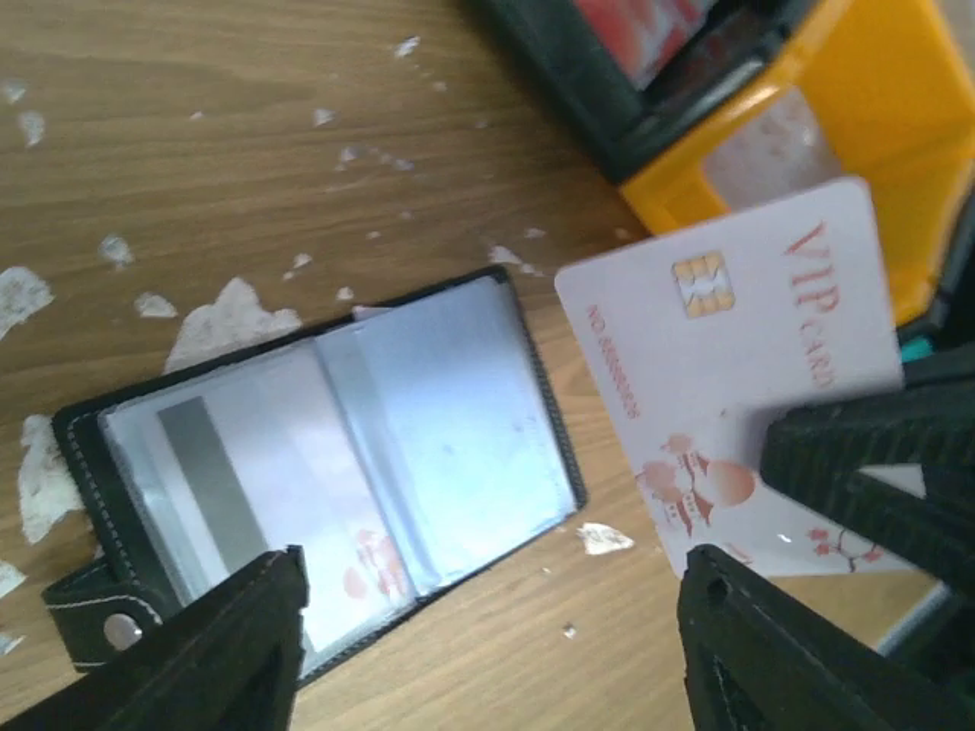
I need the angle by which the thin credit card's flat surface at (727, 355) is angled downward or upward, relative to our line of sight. 28 degrees down
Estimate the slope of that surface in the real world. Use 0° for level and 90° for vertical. 59 degrees
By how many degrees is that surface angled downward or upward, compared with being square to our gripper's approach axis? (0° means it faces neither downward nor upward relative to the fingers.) 6 degrees down
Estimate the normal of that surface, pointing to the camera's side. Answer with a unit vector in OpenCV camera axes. x=-0.30, y=0.49, z=-0.82
